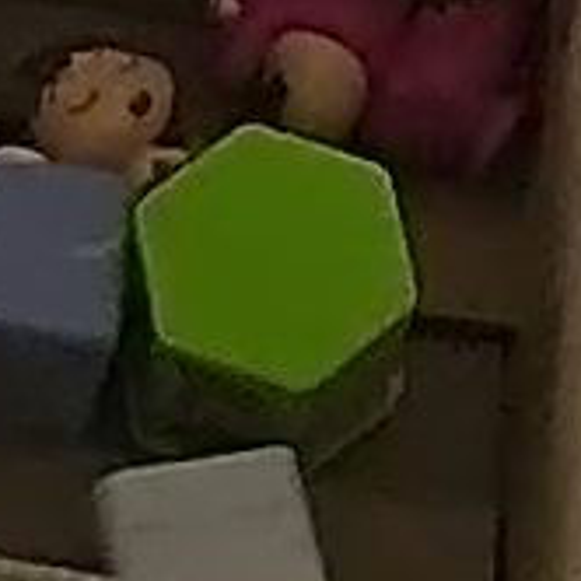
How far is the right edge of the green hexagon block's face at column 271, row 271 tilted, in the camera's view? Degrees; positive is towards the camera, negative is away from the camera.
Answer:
-6
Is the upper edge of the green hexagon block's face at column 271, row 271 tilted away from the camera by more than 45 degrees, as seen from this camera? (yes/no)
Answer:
no
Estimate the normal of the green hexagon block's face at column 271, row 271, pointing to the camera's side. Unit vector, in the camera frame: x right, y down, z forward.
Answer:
(0.10, -0.41, -0.91)
